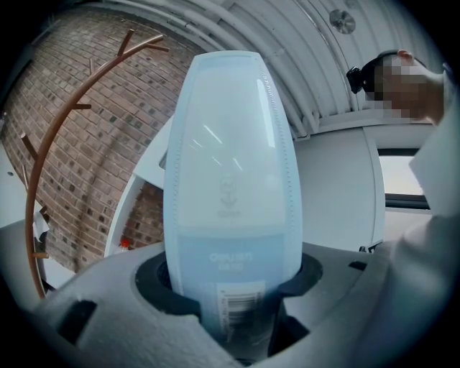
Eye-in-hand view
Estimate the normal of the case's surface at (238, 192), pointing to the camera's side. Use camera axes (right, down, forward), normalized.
x=0.00, y=-0.15, z=-0.99

